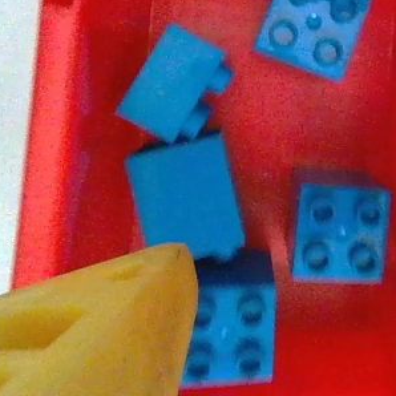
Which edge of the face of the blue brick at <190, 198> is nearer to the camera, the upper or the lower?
upper
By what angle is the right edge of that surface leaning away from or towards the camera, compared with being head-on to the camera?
towards by 5 degrees
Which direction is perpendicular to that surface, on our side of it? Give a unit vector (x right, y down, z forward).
[-0.07, 0.22, -0.97]
